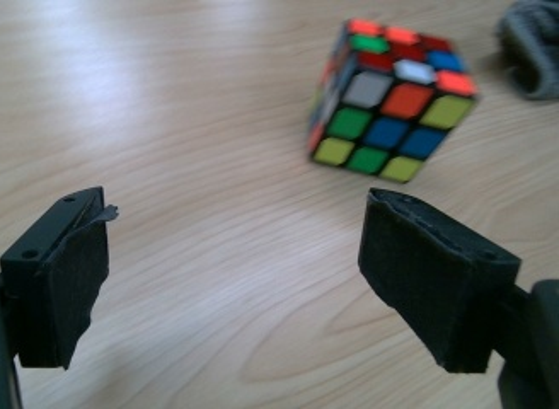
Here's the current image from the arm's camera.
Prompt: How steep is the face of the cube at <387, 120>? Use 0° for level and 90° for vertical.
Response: 88°.

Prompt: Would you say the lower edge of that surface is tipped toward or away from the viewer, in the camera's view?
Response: Away.

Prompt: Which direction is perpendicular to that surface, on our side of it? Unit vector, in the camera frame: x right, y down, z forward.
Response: x=-0.05, y=0.72, z=-0.70

